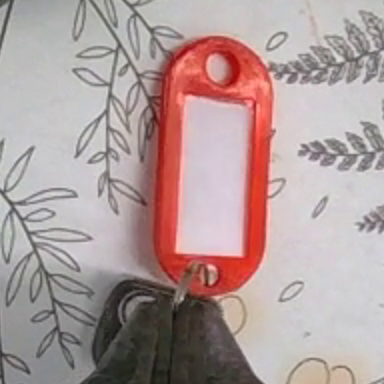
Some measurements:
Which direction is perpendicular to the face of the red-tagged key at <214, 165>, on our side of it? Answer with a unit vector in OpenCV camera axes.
x=0.30, y=0.05, z=-0.95
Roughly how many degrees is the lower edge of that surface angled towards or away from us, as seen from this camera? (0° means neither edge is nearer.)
1° away from us
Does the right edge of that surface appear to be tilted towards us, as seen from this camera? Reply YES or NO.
NO
